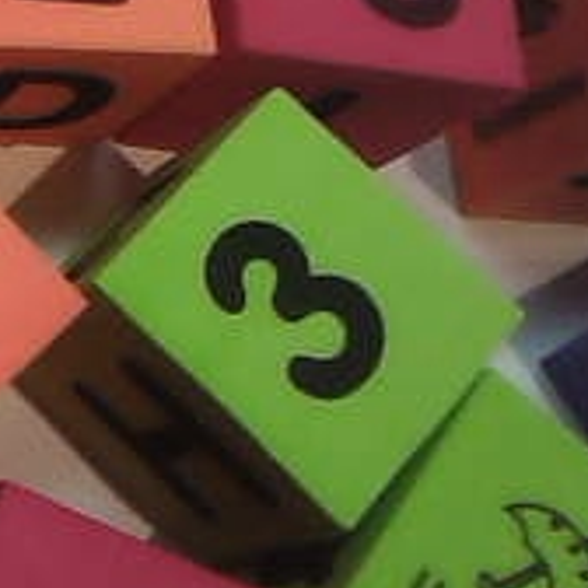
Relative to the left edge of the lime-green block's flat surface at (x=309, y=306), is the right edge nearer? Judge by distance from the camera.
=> No.
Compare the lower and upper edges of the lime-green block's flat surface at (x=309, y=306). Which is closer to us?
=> Lower.
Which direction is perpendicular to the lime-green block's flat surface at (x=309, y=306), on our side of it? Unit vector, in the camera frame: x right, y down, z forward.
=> x=0.49, y=-0.24, z=-0.83
